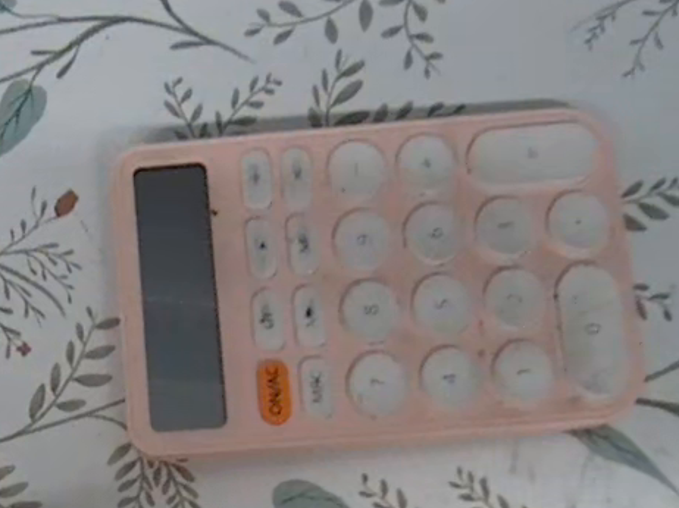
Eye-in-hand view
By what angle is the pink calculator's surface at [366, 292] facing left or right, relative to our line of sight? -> 14 deg right
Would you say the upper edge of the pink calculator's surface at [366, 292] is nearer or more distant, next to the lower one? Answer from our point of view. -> more distant
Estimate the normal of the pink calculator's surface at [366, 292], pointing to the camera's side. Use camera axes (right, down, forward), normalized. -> (0.20, -0.45, -0.87)
